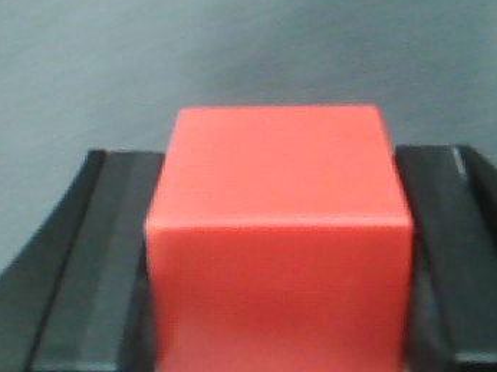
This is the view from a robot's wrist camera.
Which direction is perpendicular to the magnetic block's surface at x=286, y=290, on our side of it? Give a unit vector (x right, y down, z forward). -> x=-0.05, y=0.56, z=-0.82
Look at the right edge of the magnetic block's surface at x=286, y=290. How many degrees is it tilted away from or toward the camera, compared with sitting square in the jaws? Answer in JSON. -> {"direction": "toward", "degrees": 2}
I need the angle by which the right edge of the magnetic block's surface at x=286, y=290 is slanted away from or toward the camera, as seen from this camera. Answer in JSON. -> {"direction": "none", "degrees": 0}
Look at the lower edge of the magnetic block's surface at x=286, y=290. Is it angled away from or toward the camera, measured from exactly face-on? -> Away.
